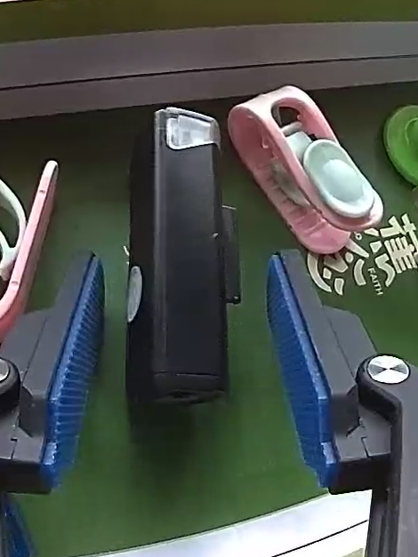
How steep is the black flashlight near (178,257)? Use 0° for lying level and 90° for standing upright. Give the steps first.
Ends: upper (175,107); lower (183,407)
Axis, lower to upper (right, down, forward): [-0.05, -0.95, 0.32]
Up: [0.21, -0.35, -0.91]
Result: 2°.

